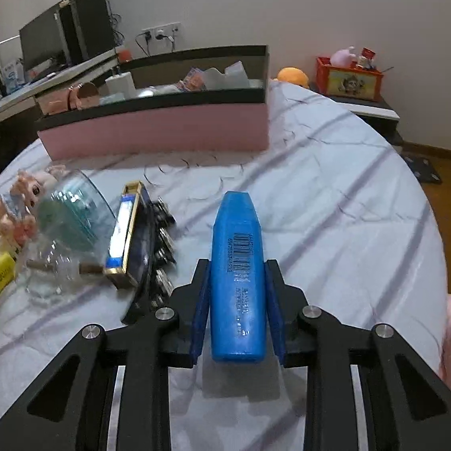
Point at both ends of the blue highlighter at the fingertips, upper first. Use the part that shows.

(235, 191) and (240, 362)

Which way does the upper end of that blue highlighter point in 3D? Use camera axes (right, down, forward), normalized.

(0.00, -0.79, 0.62)

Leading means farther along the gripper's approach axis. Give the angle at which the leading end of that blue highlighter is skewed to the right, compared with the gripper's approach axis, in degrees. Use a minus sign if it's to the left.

-2

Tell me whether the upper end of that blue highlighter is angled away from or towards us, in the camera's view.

Away from us

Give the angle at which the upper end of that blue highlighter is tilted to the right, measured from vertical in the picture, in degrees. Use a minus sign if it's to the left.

-2

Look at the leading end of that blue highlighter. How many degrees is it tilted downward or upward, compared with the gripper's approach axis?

Upward by 33 degrees

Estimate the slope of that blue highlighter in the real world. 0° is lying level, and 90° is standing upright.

2 degrees

